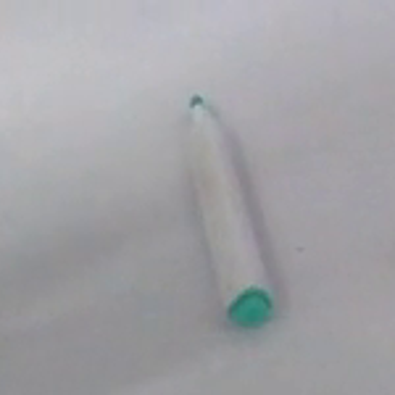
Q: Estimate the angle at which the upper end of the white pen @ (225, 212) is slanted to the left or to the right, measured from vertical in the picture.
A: 15° to the left.
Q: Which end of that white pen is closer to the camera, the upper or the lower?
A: The lower end.
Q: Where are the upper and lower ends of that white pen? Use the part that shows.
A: (194, 96) and (256, 326)
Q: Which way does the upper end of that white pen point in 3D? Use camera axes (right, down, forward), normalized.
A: x=-0.20, y=-0.65, z=0.73
